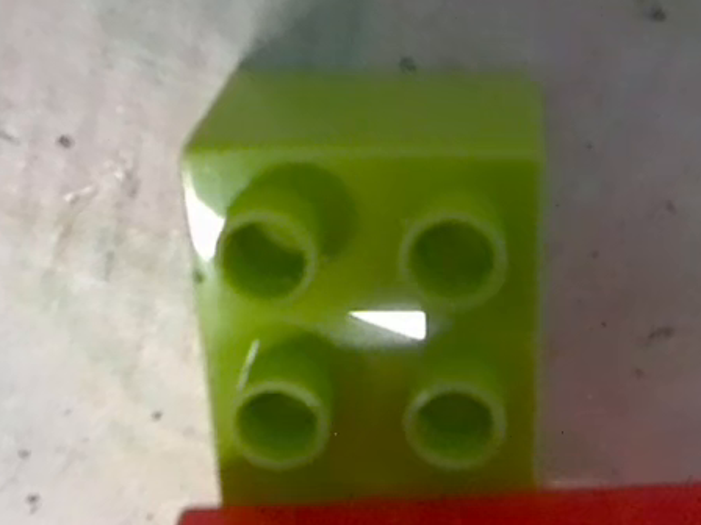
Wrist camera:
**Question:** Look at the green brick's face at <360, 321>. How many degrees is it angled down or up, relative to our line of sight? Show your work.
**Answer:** Normal (right, down, forward): (-0.04, 0.42, -0.90)
Result: 28° down

